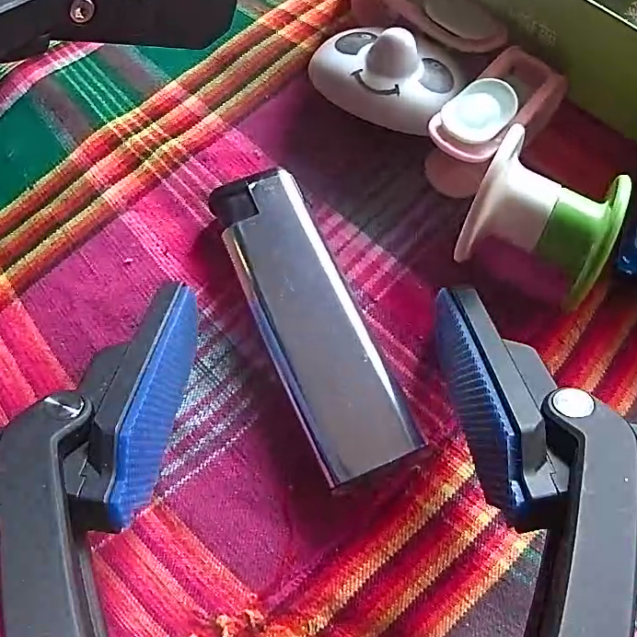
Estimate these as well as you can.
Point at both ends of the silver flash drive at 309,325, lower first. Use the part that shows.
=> 376,471 and 246,176
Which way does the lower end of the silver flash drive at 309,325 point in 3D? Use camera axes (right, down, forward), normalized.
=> (0.39, 0.87, -0.30)
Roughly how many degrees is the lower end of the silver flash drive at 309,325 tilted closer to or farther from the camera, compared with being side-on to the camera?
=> 19° closer
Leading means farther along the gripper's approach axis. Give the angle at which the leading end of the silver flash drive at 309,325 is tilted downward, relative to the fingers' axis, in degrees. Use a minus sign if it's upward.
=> -39
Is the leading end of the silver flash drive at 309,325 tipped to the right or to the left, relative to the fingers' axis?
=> left
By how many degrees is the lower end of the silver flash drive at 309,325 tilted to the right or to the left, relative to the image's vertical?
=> 24° right
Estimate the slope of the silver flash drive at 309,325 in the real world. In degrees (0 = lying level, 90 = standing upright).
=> 3°
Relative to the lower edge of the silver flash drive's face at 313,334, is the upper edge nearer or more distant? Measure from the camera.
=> more distant
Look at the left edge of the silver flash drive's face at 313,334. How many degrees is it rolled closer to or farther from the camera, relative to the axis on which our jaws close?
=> 4° farther
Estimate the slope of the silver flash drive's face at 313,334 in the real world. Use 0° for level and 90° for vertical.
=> 3°
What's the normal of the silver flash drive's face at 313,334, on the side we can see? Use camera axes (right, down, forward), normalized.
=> (-0.05, -0.30, -0.95)
